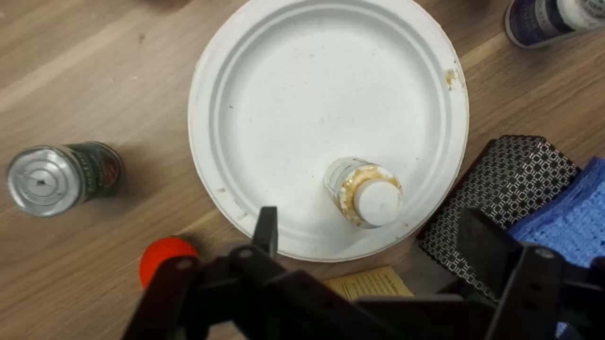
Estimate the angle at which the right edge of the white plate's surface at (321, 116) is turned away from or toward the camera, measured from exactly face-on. Away from the camera by 6°.
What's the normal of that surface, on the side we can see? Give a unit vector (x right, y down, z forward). x=0.06, y=0.14, z=-0.99
